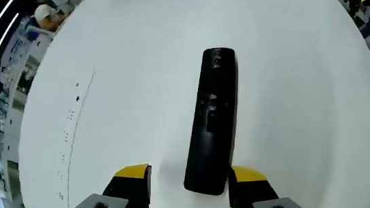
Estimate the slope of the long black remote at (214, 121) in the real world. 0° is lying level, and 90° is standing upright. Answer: 1°
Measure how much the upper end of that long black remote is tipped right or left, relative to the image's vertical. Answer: 6° right
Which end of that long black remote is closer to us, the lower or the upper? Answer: Lower
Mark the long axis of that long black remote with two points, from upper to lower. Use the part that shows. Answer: (219, 47) and (204, 194)
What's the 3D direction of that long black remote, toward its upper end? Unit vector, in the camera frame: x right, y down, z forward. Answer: (0.15, -0.95, 0.26)
